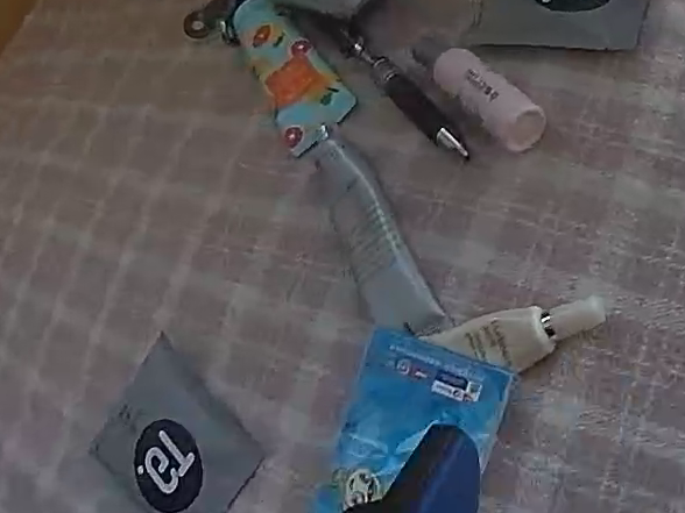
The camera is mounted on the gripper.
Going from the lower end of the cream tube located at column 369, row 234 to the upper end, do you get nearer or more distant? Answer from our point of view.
More distant
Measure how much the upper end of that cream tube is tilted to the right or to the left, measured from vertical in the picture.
To the left by 23 degrees
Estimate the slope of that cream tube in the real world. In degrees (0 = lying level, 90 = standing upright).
5 degrees
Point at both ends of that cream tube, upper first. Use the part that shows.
column 326, row 124 and column 417, row 341
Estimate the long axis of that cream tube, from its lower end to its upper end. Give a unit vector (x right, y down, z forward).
[-0.33, -0.80, 0.51]
